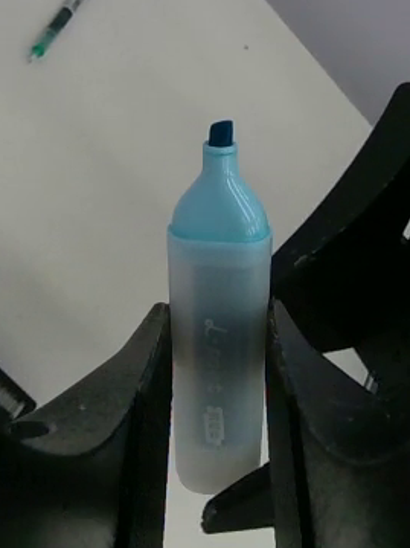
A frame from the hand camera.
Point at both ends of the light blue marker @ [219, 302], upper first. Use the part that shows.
[222, 121] and [216, 494]
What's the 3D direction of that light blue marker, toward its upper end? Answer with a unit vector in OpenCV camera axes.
[0.00, -0.90, -0.44]
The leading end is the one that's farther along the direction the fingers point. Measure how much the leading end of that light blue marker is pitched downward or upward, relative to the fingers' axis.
Upward by 62 deg
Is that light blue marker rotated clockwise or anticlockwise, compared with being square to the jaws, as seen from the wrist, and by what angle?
Clockwise by 1 deg
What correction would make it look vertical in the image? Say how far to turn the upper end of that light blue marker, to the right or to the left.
Turn it to the left by 1 deg
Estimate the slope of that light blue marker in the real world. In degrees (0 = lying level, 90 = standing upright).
39 deg
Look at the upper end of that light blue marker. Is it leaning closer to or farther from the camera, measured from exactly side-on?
Closer to the camera
